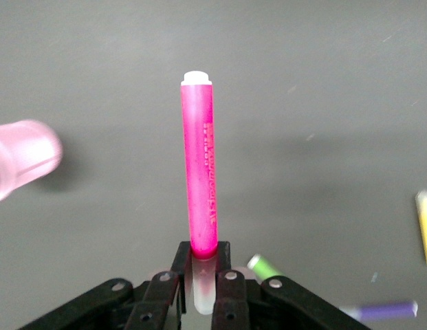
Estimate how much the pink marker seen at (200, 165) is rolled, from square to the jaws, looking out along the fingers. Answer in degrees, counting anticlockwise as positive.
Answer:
1
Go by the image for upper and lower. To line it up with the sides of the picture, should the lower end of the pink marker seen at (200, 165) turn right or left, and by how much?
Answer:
Turn it 3 deg left
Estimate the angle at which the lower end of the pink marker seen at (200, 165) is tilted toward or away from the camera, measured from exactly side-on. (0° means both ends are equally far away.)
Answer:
12 deg away
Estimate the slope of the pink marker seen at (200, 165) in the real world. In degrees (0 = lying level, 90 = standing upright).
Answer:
6 deg
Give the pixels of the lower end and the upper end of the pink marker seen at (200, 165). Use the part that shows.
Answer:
(205, 259) and (195, 71)
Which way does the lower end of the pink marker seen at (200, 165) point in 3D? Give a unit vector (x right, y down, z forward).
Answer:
(0.04, 0.98, 0.19)
